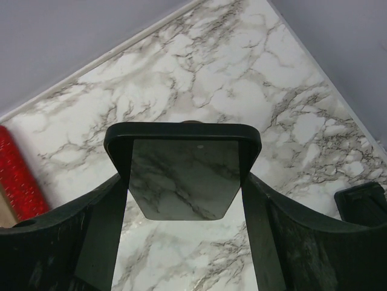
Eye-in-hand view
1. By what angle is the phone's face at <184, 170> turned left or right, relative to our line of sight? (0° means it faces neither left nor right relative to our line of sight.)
4° left
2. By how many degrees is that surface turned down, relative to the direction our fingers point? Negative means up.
8
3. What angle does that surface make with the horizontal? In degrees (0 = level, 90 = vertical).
65°
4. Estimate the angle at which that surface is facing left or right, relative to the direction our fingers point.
1° left
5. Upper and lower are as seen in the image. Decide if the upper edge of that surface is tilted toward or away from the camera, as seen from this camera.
toward
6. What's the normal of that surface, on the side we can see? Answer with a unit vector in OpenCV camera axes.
(-0.01, 0.84, -0.54)
